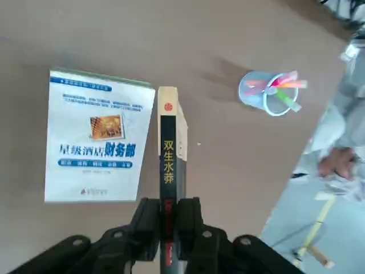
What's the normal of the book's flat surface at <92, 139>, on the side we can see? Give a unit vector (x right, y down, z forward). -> x=0.36, y=0.37, z=-0.86
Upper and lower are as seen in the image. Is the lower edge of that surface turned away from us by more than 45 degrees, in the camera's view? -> nope
